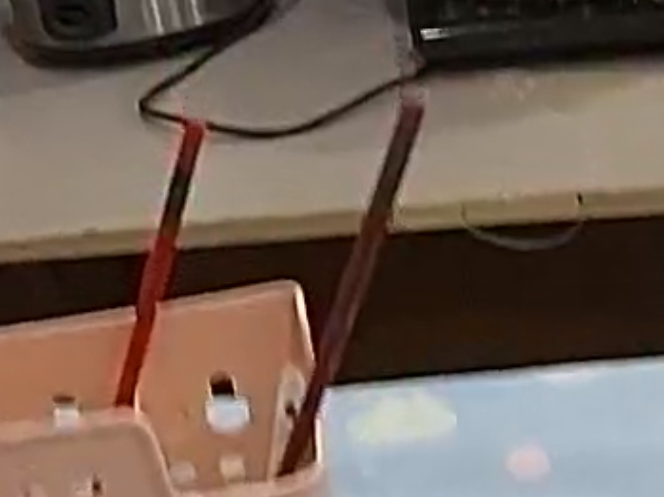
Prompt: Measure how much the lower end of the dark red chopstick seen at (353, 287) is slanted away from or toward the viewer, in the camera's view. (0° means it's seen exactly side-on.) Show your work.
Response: Ends: lower (286, 481); upper (417, 93)
Axis, upper to lower (right, down, forward): (-0.31, 0.94, 0.13)
Result: away by 9 degrees

